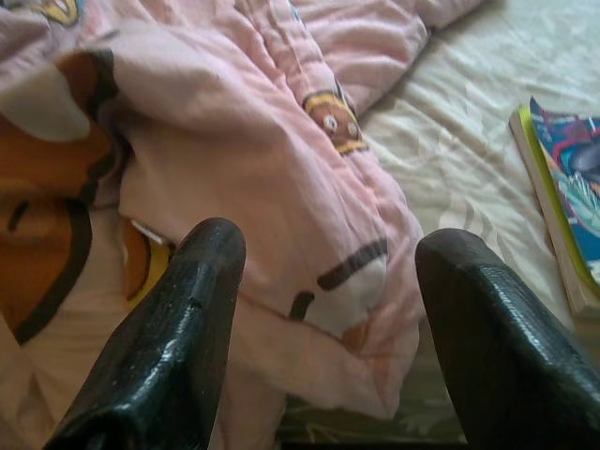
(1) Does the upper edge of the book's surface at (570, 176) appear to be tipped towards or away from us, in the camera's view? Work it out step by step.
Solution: Normal (right, down, forward): x=0.16, y=-0.56, z=-0.81
Result: away
